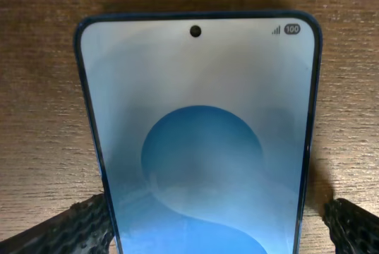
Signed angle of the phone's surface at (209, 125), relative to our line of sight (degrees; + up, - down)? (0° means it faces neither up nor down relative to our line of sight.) -18
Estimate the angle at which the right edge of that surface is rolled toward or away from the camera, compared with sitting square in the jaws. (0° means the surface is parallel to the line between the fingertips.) away from the camera by 1 degree
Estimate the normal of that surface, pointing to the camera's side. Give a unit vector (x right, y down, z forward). [-0.14, 0.32, -0.94]
